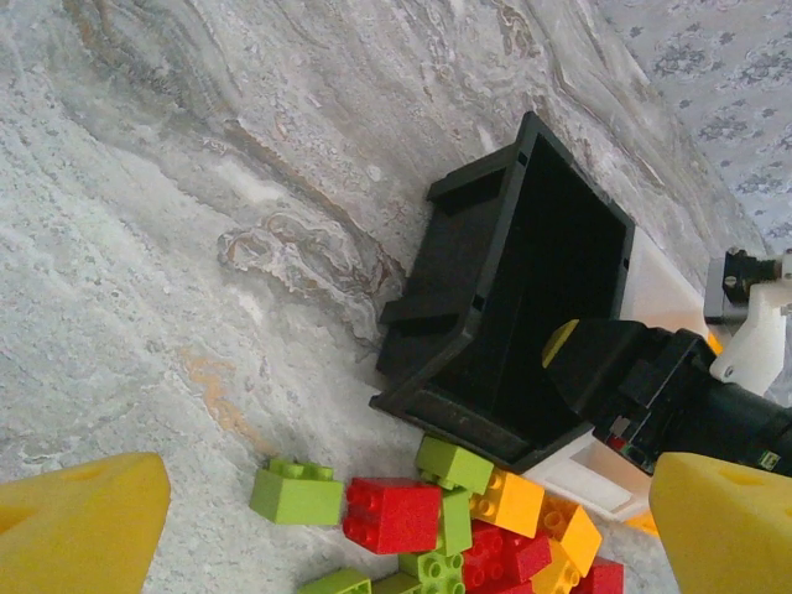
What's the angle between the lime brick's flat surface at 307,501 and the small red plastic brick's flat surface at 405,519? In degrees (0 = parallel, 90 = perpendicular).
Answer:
2°
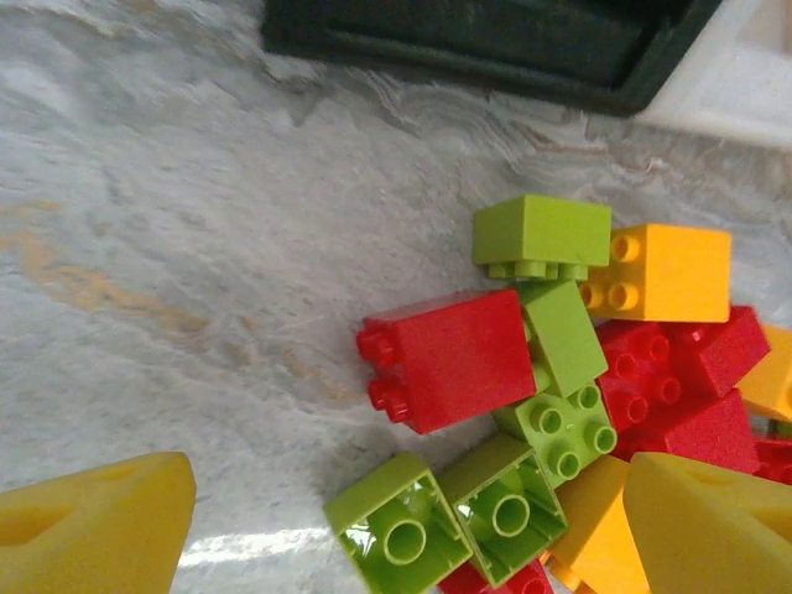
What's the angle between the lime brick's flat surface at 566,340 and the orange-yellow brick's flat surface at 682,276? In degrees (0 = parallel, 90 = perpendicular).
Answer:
1°
